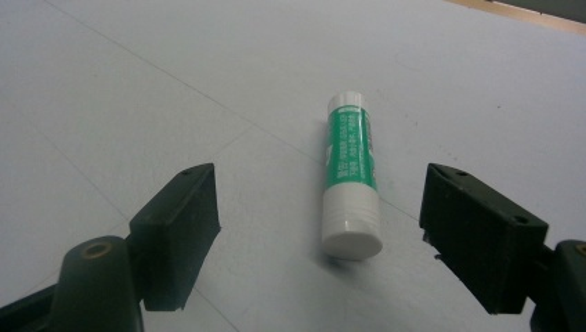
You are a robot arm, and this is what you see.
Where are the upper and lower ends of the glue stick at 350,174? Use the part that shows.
347,91 and 352,259
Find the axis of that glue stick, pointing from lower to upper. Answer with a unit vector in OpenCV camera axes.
[0.10, -0.78, 0.62]
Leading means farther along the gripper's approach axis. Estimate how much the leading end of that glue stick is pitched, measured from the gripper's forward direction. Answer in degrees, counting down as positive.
-34
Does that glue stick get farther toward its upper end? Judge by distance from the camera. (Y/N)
Y
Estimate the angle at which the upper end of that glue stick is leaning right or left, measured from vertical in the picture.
Left by 1°.
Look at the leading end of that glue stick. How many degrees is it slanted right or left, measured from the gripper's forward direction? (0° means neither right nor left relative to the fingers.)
Right by 7°.
